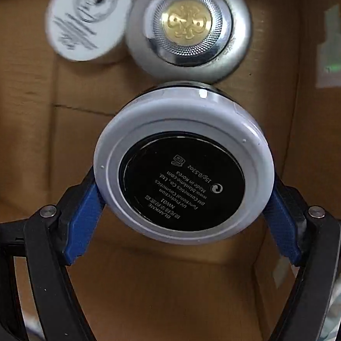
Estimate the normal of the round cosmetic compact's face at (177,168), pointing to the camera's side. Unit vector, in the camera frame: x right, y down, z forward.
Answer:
(-0.14, 0.49, -0.86)
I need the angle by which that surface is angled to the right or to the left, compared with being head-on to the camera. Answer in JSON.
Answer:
{"direction": "left", "degrees": 8}
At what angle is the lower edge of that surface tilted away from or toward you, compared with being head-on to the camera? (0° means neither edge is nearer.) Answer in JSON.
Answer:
{"direction": "away", "degrees": 29}
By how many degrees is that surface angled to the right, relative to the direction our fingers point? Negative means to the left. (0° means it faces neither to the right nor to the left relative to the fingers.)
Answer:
-6
